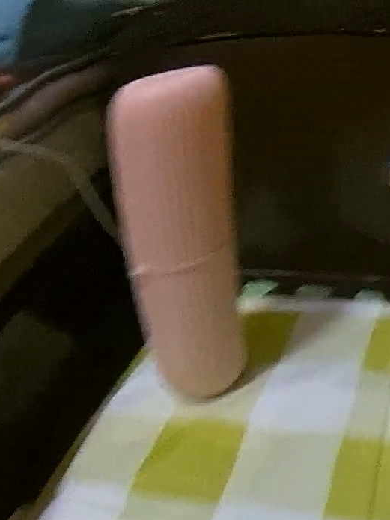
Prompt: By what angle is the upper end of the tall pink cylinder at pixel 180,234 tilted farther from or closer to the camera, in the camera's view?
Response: Closer by 24 degrees.

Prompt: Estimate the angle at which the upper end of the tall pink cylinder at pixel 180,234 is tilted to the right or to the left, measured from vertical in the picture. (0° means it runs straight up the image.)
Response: Left by 5 degrees.

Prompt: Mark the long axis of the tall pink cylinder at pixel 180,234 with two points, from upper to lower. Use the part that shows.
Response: 175,69 and 205,399

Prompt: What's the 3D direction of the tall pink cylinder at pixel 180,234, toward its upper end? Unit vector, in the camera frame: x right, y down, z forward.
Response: x=-0.14, y=-0.90, z=-0.41

